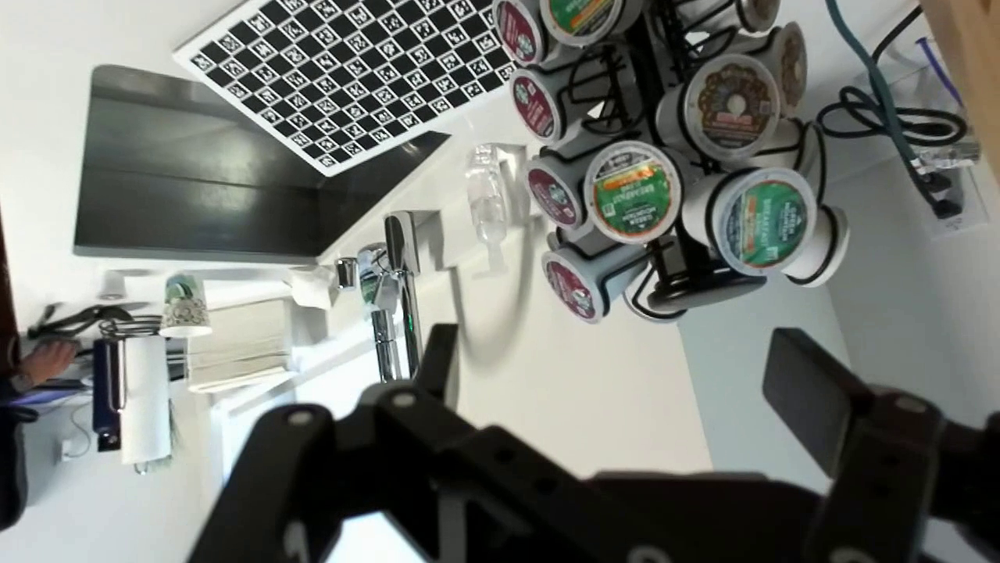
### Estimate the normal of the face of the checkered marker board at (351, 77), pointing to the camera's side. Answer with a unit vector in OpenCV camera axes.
(0.01, 0.85, -0.52)

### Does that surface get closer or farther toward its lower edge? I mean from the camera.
farther

